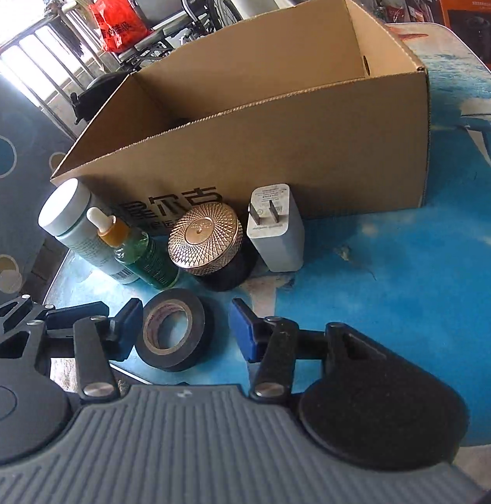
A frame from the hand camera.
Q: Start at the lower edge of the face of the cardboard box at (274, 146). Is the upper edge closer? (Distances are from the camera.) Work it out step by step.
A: Normal (right, down, forward): [-0.14, 0.87, -0.47]
Result: Yep
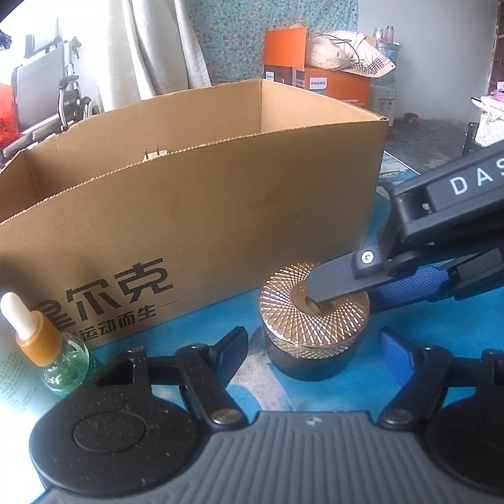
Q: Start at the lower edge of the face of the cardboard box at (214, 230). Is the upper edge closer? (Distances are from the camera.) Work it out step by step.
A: Normal (right, down, forward): [0.38, 0.60, -0.71]
Result: Yep
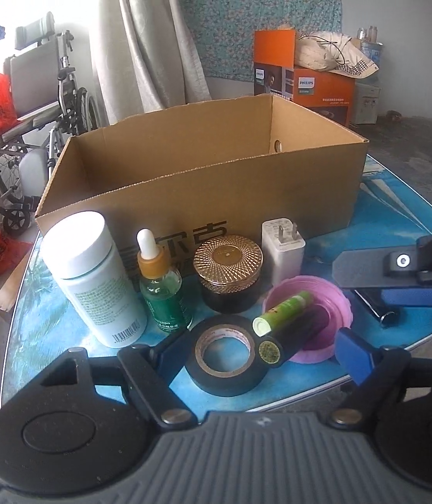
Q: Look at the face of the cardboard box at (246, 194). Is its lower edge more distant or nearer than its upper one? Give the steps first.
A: Normal (right, down, forward): [0.31, 0.64, -0.70]
Result: More distant
